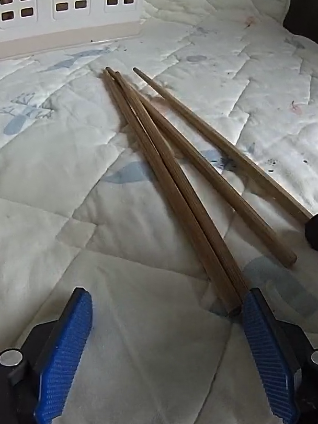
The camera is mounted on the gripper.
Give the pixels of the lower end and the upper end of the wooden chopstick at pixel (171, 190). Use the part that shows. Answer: (236, 310) and (104, 71)
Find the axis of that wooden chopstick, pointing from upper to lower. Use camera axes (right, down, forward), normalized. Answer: x=0.34, y=0.71, z=-0.62
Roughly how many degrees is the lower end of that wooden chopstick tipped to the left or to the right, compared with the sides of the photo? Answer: 29° right
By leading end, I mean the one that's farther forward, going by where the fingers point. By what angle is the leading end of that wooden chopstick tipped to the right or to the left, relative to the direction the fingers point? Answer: 25° left
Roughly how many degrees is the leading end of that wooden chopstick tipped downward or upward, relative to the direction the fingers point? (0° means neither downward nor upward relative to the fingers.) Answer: 34° up
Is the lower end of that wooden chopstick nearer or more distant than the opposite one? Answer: nearer
